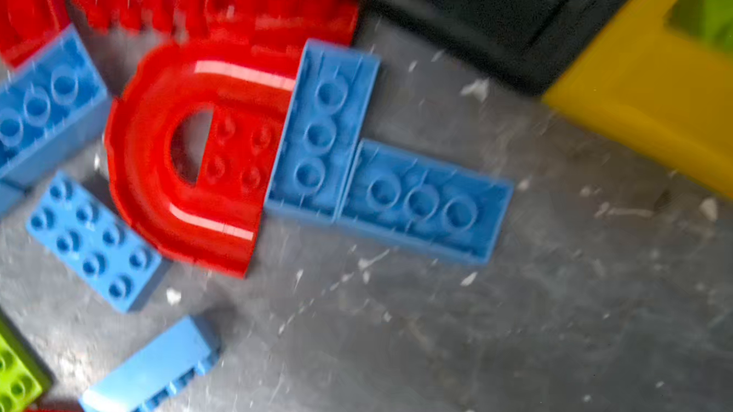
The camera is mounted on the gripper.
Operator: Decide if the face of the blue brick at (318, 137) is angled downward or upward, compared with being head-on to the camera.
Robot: Upward.
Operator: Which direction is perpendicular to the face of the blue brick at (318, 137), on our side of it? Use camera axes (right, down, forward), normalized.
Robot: x=0.22, y=-0.18, z=-0.96
